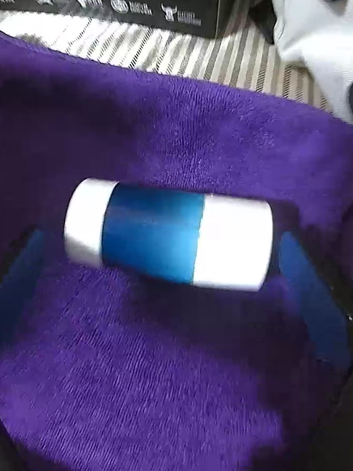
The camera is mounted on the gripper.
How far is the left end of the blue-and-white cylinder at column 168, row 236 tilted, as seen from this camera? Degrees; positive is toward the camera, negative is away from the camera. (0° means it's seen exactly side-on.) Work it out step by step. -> Ends: left column 66, row 213; right column 271, row 252
Axis, right to left (right, down, forward): x=-0.98, y=-0.19, z=0.05
Result: -5
